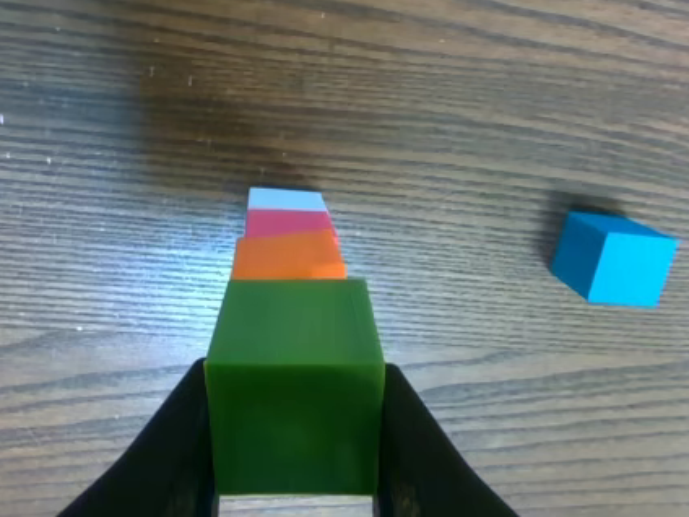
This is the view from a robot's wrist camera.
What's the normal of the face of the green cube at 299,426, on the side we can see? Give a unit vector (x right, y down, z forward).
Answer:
x=0.10, y=0.28, z=-0.96
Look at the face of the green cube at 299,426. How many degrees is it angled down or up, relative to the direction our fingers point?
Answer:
Up by 21 degrees
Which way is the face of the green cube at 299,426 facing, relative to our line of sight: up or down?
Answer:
Down
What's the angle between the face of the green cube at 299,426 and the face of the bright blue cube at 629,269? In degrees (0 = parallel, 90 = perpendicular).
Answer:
2 degrees
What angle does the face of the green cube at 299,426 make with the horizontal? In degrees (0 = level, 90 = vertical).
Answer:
4 degrees
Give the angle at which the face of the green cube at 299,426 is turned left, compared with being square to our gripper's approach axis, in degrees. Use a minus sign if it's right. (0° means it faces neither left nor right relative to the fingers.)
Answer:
-5
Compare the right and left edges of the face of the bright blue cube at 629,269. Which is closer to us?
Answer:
Left
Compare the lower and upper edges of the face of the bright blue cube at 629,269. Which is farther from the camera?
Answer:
Lower
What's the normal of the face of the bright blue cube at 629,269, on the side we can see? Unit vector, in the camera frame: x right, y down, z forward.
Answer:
x=0.09, y=0.32, z=-0.94
